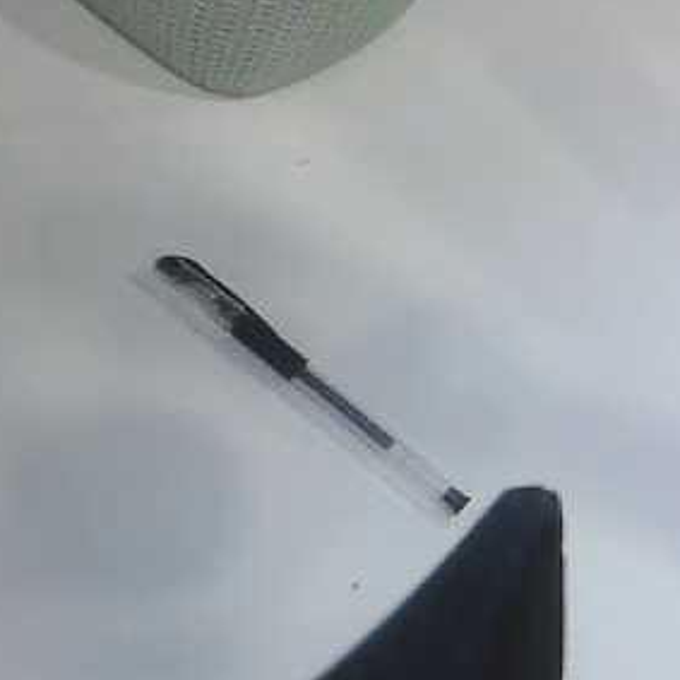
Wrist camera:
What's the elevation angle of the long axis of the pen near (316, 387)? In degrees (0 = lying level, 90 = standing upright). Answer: 4°
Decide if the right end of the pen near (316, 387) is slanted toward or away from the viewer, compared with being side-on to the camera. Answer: toward the viewer
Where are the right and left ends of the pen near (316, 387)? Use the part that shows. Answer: (459, 512) and (163, 255)
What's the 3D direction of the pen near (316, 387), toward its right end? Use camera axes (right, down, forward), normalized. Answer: (0.73, 0.67, -0.15)
